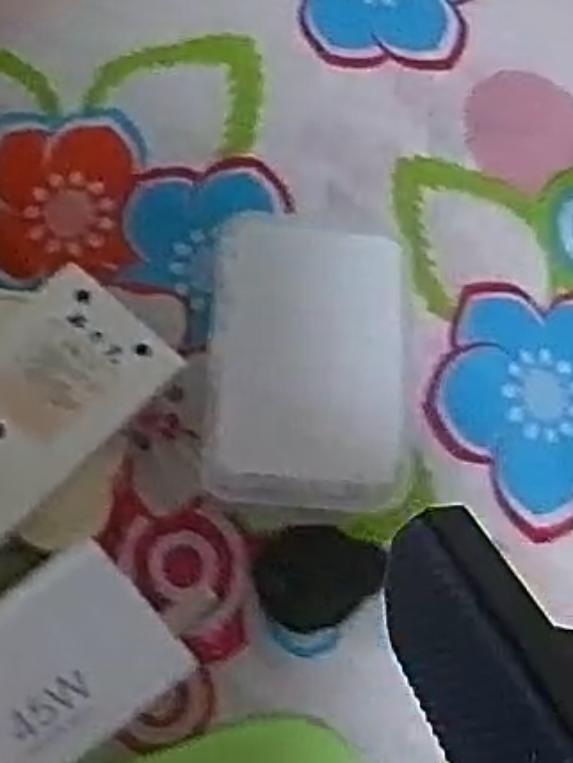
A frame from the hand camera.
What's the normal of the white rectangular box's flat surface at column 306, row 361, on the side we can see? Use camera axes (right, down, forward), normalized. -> x=0.14, y=-0.35, z=-0.92
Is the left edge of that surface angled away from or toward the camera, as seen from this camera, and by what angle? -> 10° toward the camera
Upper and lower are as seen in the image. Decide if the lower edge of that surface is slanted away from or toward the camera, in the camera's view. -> toward the camera
